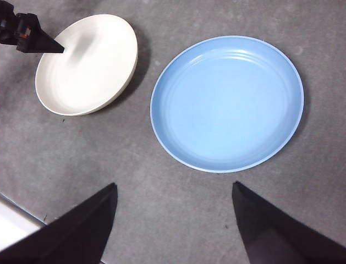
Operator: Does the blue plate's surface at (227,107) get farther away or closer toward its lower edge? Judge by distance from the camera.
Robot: Closer
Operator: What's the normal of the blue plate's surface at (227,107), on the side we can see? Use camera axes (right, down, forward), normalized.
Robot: (-0.29, -0.34, -0.89)
